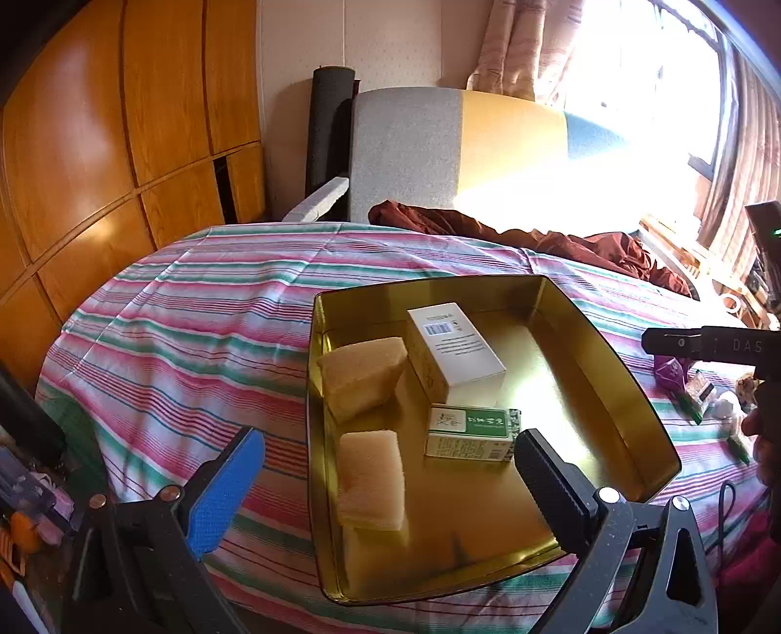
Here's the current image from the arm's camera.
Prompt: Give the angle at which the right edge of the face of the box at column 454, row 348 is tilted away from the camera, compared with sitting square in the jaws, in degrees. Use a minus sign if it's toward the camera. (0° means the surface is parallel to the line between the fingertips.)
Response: 0

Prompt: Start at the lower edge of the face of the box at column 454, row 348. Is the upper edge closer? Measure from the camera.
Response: no

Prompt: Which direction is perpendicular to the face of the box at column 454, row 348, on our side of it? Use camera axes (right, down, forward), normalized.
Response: x=0.01, y=-0.80, z=-0.60

